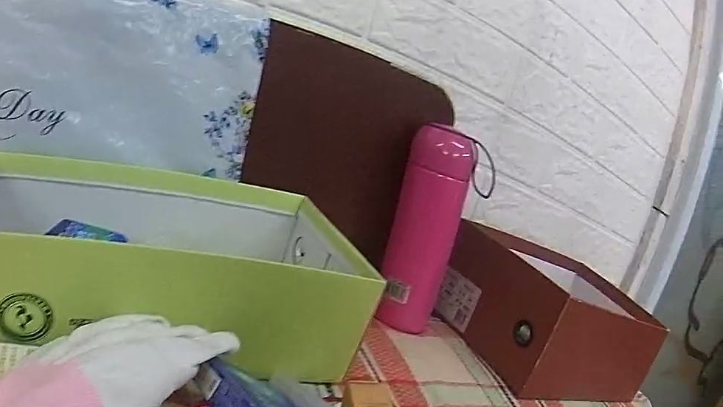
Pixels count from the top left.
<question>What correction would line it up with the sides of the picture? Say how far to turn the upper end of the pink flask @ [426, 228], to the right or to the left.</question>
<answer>Turn it left by 14 degrees.</answer>
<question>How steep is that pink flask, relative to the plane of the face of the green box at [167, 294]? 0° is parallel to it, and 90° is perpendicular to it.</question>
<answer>9 degrees.</answer>
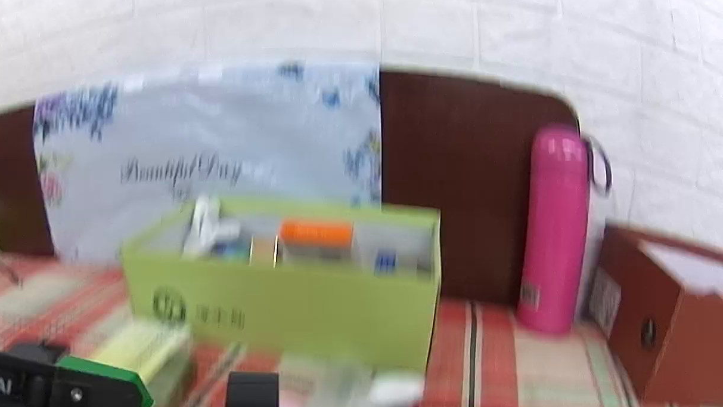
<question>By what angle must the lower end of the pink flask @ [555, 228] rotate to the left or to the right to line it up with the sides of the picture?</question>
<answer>Turn it right by 4 degrees.</answer>
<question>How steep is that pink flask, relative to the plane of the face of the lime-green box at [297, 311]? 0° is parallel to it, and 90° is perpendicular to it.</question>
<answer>10 degrees.</answer>
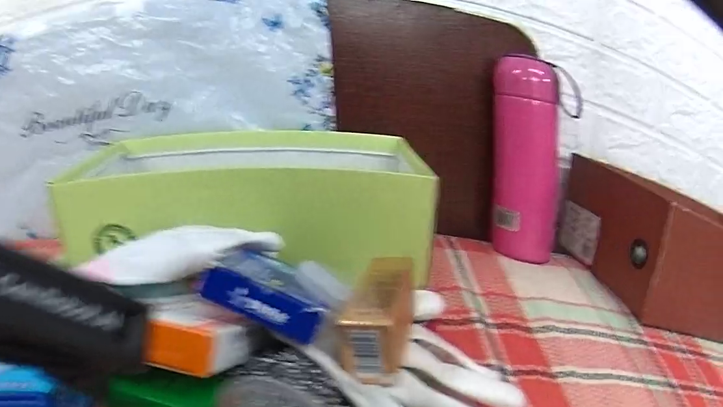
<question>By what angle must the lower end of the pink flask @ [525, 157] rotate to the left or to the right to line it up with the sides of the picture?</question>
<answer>0 degrees.</answer>
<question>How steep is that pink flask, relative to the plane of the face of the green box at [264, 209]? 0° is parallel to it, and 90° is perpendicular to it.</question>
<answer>9 degrees.</answer>
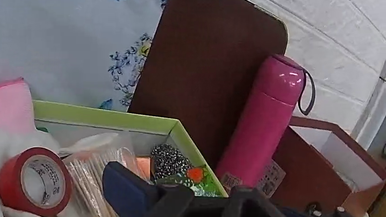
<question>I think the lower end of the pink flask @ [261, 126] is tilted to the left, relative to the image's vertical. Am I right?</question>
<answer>Yes.</answer>
